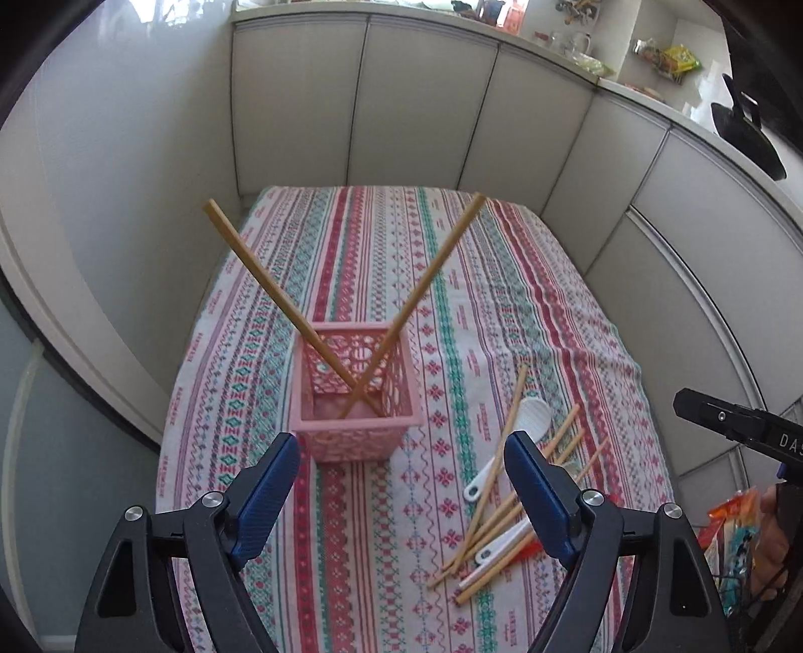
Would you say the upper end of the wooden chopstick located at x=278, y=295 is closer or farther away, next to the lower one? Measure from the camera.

Closer

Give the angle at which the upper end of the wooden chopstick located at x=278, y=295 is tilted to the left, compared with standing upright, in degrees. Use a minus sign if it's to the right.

32

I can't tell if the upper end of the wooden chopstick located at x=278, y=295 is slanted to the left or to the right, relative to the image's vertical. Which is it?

To the left

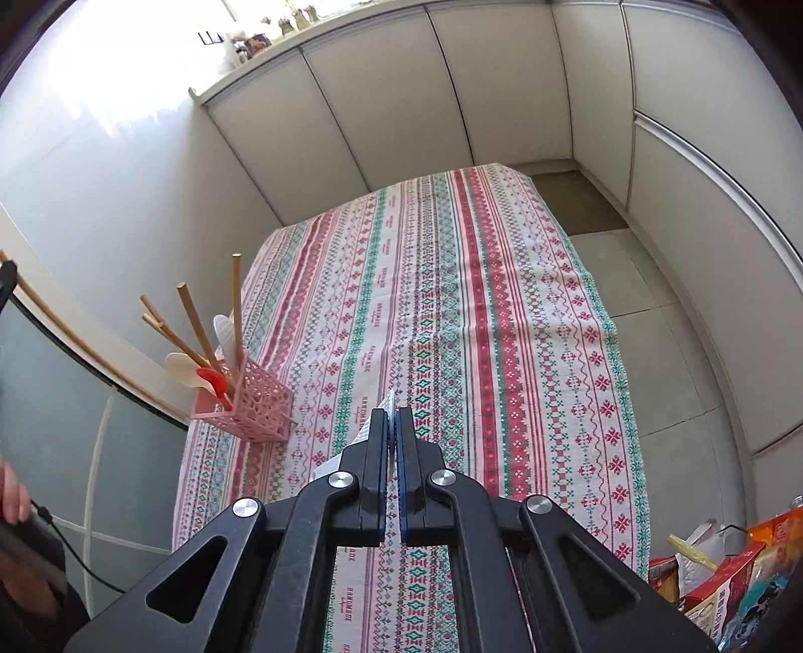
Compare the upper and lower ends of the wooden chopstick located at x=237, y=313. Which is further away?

The lower end

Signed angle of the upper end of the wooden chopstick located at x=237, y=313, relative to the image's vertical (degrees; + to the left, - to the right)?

2

